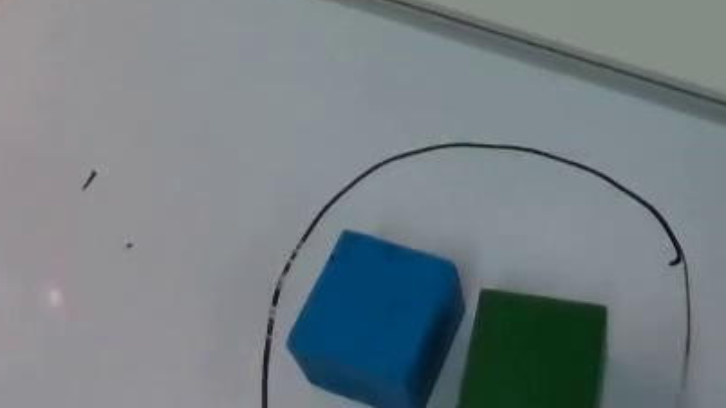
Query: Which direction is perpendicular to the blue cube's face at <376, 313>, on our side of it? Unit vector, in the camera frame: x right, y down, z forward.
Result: (-0.15, -0.44, -0.88)
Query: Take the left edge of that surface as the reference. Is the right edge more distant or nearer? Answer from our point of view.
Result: Nearer
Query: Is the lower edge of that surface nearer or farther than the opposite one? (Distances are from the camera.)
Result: Nearer
